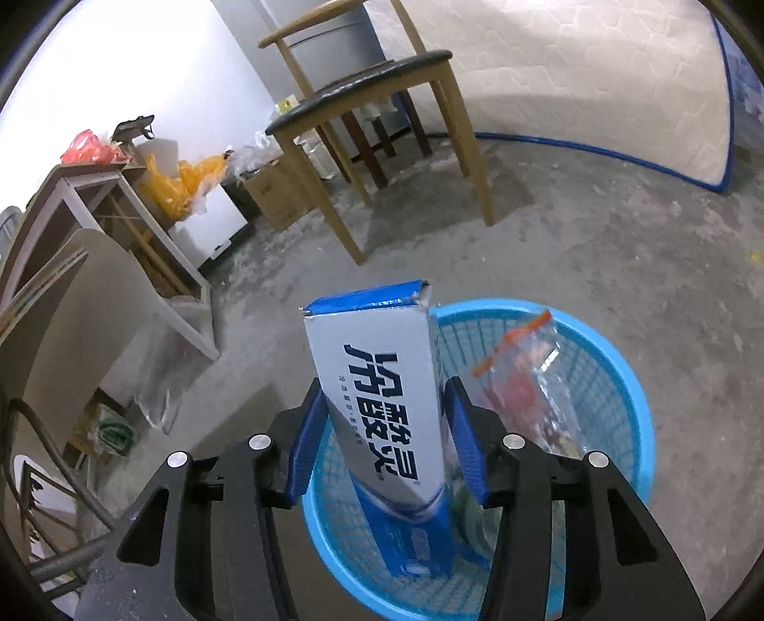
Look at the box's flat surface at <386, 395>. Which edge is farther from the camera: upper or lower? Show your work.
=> Normal (right, down, forward): x=-0.30, y=0.22, z=-0.93
Result: Lower
